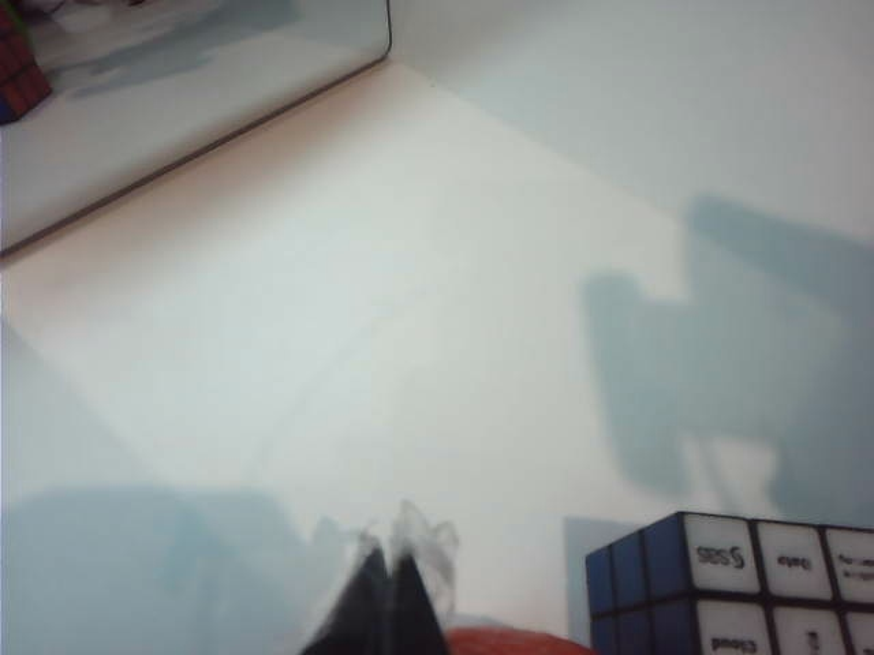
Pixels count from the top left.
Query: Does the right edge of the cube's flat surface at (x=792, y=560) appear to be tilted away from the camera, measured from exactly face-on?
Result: Yes.
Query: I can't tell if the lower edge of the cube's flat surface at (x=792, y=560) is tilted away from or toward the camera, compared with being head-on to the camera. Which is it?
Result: Toward the camera.
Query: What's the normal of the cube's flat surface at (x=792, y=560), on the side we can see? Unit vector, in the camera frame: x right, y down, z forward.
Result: (0.20, -0.49, -0.85)
